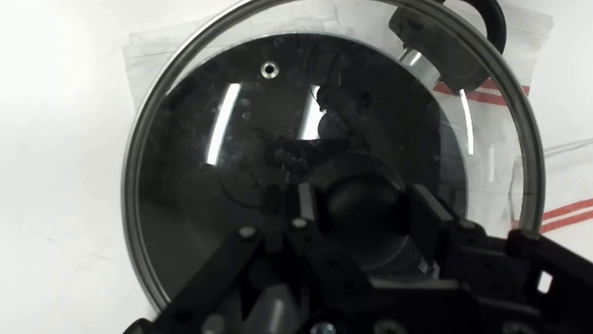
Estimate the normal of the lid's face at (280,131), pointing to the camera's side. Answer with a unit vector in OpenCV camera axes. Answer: x=0.06, y=0.07, z=-1.00
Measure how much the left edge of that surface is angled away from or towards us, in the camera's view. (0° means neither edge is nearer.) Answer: 1° towards us
